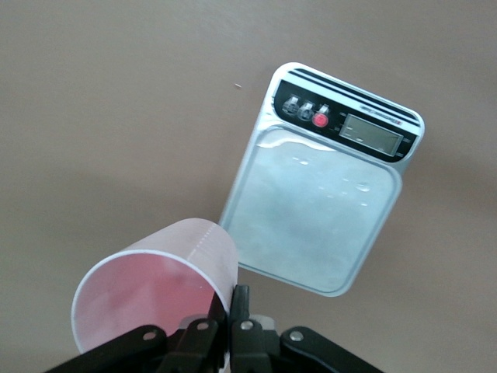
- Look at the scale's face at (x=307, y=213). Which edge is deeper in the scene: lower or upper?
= Lower
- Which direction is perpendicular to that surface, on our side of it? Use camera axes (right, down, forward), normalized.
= [-0.07, 0.29, -0.95]
